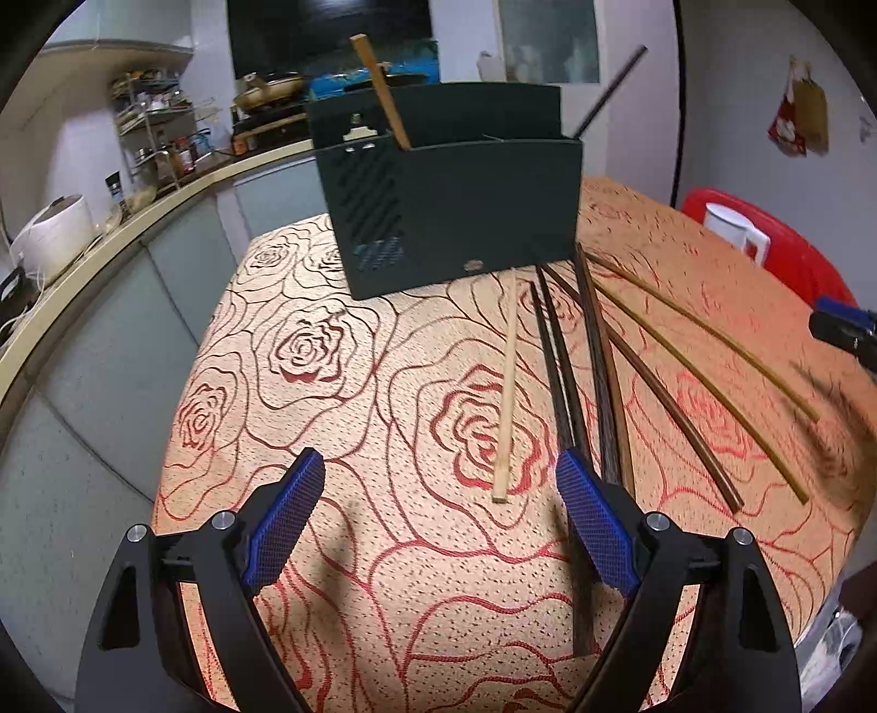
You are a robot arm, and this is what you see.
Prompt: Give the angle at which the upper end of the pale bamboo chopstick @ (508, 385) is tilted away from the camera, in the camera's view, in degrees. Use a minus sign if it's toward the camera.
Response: 49

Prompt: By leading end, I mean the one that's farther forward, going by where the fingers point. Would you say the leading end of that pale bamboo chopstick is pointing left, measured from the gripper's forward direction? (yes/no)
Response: no

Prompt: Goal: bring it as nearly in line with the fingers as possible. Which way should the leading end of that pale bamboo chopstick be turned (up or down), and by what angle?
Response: turn it 29 deg down

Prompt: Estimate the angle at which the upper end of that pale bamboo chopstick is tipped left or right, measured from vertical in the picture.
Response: 3 deg right

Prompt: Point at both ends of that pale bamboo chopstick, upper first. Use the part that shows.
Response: (512, 267) and (498, 502)

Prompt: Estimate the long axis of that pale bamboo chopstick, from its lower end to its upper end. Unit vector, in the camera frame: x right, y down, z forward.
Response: x=0.18, y=-0.68, z=0.71

